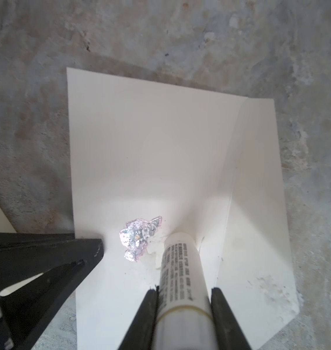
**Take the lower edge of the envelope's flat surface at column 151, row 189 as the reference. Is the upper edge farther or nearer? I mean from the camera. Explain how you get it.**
Normal (right, down, forward): [-0.09, 0.16, -0.98]
Result: Nearer.

